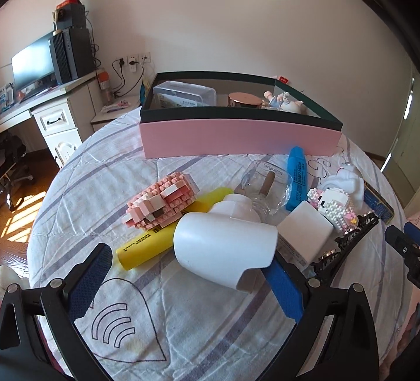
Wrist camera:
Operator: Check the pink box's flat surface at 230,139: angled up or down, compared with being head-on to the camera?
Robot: down
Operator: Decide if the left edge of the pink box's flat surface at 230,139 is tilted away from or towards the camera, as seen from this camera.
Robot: towards
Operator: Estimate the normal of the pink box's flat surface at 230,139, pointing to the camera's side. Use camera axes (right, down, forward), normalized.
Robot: (0.15, 0.72, -0.68)
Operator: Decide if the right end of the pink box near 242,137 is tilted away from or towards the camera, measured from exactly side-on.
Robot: away
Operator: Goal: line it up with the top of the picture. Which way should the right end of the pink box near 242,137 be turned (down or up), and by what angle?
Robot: turn it up by 1°
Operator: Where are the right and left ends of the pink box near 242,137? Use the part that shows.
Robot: 341,144 and 140,142
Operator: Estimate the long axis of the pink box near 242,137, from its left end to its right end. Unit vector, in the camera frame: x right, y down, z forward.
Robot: (0.99, -0.06, 0.15)
